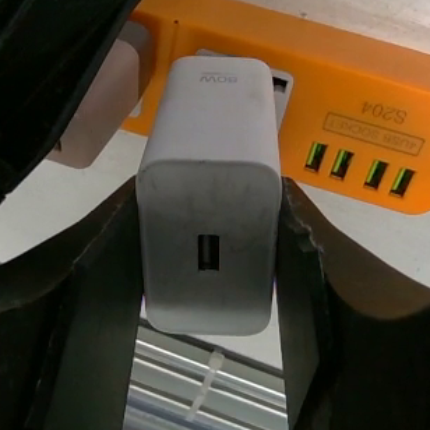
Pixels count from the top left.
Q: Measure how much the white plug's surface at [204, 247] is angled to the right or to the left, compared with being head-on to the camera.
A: left by 4 degrees
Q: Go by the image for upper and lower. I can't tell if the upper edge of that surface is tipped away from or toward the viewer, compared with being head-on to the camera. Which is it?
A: toward
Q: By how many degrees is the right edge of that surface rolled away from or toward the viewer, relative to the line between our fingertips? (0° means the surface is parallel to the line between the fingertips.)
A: 0 degrees
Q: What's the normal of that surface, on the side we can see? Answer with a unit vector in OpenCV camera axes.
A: (-0.04, 0.54, -0.84)
